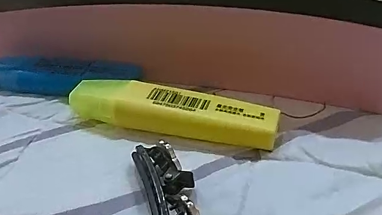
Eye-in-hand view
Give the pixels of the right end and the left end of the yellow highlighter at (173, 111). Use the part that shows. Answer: (277, 130) and (69, 96)
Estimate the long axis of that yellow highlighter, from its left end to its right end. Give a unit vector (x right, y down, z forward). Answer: (0.95, 0.16, -0.26)
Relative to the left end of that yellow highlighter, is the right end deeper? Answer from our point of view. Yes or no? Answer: No
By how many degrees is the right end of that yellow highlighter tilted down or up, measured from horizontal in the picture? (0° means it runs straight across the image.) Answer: Down by 9°
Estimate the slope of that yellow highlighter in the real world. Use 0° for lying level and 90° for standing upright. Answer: 2°
